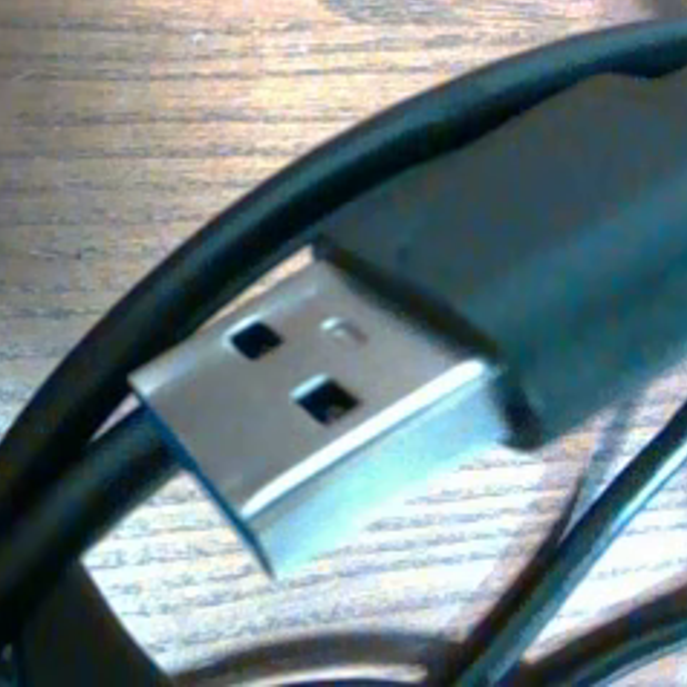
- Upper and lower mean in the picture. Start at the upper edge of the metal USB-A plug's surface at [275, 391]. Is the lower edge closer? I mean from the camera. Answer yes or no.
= Yes
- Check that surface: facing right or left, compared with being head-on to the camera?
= Left
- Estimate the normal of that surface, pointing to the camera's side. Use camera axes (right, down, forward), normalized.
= x=-0.09, y=-0.62, z=-0.78
